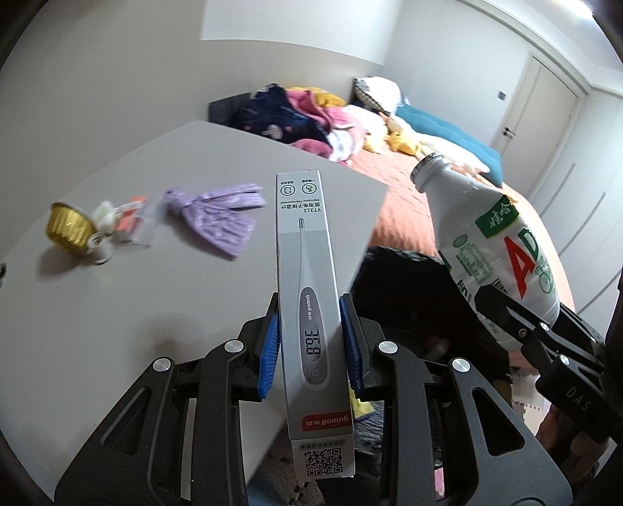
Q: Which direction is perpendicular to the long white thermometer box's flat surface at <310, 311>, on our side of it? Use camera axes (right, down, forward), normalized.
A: x=-0.01, y=-0.45, z=-0.89
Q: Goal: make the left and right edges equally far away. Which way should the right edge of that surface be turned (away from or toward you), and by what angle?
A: turn it away from me by 1 degree
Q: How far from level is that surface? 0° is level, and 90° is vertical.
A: 18 degrees
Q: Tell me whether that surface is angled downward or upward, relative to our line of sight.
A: upward
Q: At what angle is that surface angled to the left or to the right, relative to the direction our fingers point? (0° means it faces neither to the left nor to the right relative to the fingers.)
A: to the left by 1 degree
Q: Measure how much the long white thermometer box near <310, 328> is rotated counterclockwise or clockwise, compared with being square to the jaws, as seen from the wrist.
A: counterclockwise by 8 degrees
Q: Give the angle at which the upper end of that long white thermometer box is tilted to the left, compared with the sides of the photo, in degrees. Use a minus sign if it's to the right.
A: 6
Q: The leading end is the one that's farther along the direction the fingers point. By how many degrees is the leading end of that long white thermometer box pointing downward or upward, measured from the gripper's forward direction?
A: upward by 47 degrees
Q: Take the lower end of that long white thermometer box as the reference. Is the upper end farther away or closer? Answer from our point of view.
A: farther away
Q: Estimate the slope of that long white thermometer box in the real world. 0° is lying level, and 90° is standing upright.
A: 12 degrees
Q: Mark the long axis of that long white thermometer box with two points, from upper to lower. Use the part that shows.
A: <296, 171> and <327, 480>
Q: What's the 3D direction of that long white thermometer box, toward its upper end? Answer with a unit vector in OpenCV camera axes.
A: x=-0.10, y=-0.89, z=0.45
